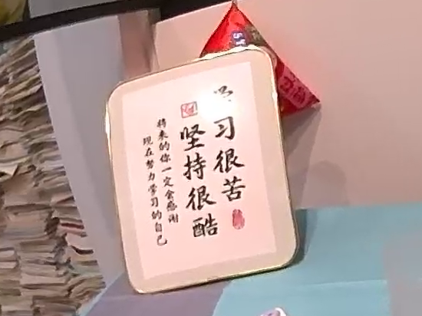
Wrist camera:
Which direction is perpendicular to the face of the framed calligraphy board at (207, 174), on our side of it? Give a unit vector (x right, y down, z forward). [-0.25, -0.17, -0.95]
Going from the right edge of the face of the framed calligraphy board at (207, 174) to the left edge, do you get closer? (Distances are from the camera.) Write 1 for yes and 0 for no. 0
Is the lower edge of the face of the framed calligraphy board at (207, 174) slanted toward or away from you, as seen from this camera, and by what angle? 8 degrees toward
